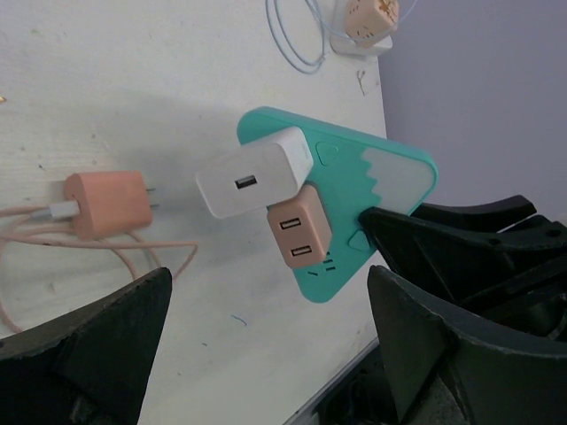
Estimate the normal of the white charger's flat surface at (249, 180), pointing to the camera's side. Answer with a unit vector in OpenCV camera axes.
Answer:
[-0.13, 0.44, -0.89]
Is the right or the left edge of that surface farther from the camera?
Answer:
left
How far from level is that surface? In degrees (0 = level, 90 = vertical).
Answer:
65°
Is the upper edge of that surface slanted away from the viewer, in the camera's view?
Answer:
no
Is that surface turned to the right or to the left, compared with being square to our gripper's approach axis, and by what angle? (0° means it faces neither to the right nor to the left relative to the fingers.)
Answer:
left by 8°
